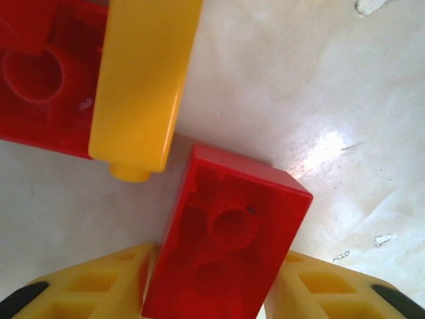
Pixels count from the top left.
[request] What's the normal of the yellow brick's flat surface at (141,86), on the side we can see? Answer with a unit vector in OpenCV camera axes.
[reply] (0.09, 0.27, -0.96)
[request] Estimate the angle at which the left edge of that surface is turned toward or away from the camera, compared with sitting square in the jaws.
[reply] toward by 5°
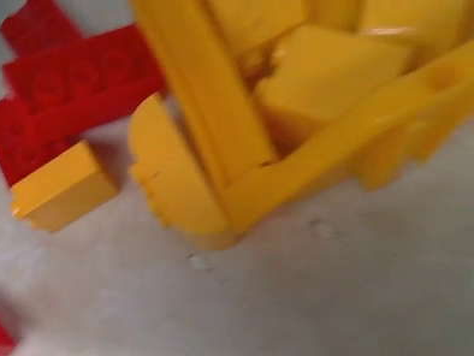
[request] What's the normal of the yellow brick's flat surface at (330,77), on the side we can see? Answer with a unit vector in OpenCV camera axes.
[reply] (-0.07, -0.35, -0.94)
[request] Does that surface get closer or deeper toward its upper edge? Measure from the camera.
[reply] deeper
